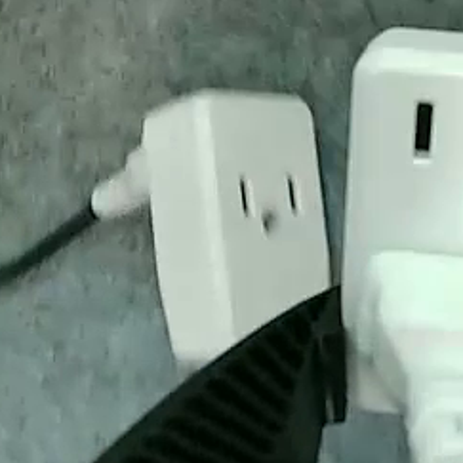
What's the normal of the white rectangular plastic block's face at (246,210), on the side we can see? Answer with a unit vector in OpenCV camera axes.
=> [0.64, -0.04, -0.77]
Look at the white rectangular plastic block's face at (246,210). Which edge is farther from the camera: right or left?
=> The right edge.
